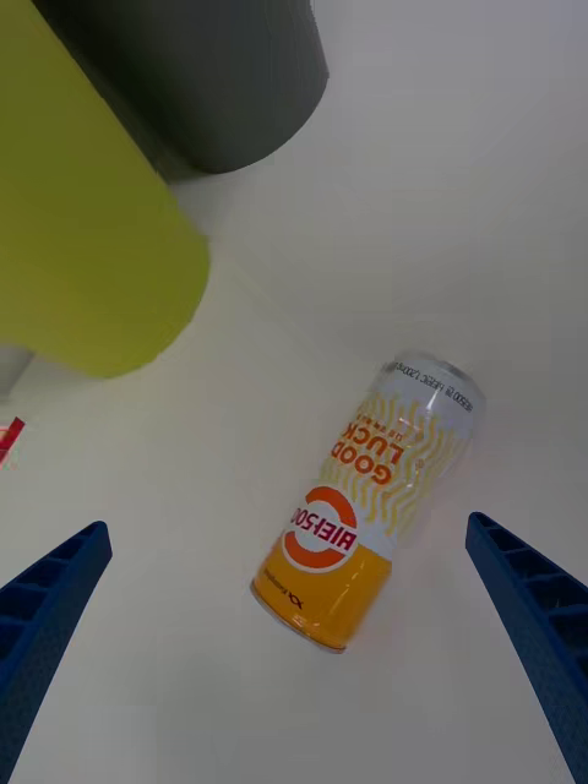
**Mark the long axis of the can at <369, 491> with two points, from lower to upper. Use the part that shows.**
<295, 631> and <439, 358>

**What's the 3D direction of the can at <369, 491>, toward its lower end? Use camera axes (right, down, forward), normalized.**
[-0.49, 0.86, -0.14]

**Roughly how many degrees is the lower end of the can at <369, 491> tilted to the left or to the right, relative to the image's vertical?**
To the left by 28 deg.

